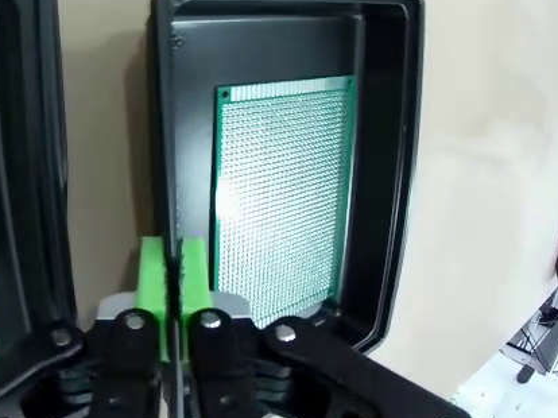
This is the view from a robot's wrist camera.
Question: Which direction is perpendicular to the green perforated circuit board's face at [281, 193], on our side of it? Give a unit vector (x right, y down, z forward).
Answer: [0.62, 0.35, -0.70]

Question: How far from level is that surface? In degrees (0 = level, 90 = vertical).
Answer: 2°

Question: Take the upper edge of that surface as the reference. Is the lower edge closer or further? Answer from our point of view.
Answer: further

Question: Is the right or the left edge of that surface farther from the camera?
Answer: the right edge

